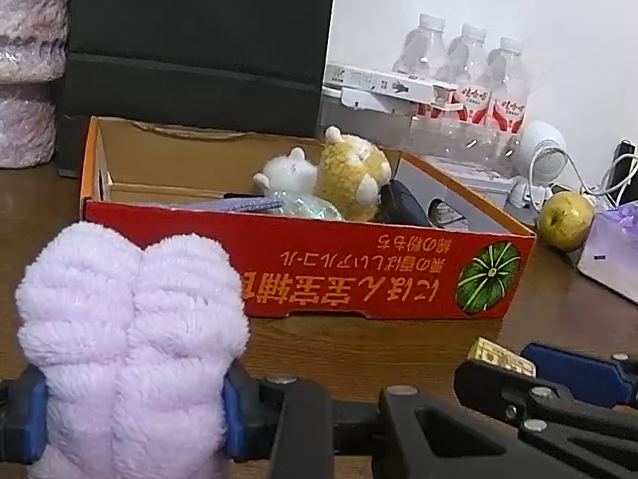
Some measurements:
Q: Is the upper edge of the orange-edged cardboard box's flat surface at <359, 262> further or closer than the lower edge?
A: closer
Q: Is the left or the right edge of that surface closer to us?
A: the left edge
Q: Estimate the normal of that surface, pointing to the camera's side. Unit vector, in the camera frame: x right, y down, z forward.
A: x=0.33, y=0.45, z=-0.83
